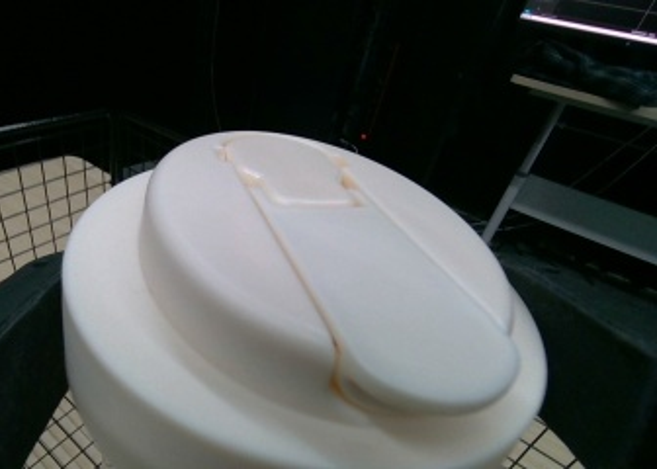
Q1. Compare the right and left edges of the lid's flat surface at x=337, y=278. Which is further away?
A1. Right

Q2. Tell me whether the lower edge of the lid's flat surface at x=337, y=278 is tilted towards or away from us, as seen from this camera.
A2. Towards

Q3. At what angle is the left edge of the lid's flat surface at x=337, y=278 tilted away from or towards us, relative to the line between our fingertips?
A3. 12° towards

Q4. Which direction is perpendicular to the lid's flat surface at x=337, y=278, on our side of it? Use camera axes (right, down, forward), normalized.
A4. (0.33, -0.77, -0.55)

